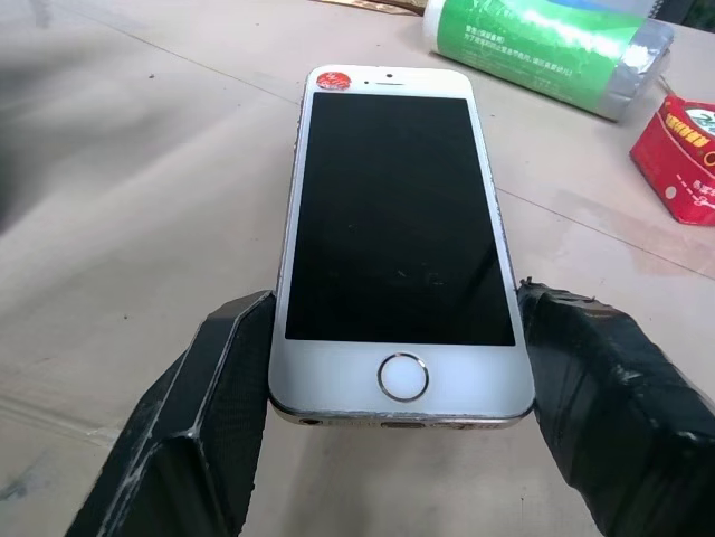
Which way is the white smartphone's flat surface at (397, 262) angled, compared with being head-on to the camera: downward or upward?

Up.

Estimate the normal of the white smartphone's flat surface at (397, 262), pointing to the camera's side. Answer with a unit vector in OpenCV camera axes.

x=0.06, y=-0.59, z=-0.81

